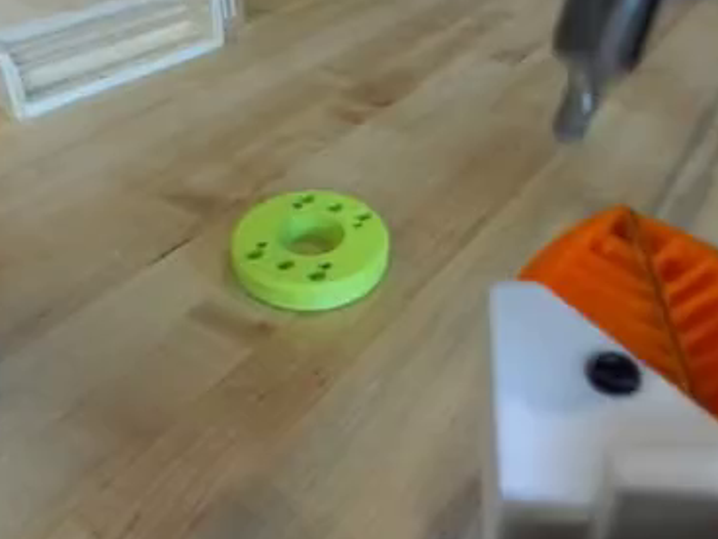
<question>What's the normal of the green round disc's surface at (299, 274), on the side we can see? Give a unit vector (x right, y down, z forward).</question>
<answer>[-0.03, -0.72, -0.69]</answer>
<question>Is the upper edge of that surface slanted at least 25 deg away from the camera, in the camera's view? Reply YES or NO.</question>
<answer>YES</answer>
